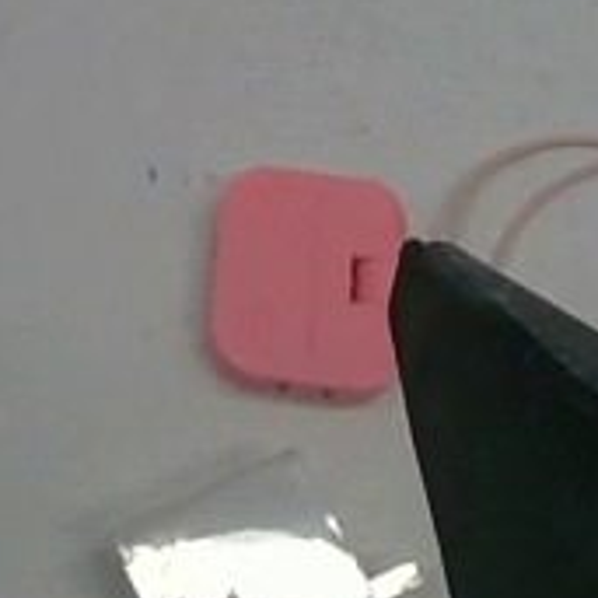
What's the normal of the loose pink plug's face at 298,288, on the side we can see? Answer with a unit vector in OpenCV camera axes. x=0.20, y=-0.33, z=-0.92
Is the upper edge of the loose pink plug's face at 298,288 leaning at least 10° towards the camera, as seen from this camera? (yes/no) no
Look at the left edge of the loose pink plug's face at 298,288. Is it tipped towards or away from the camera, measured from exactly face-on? towards
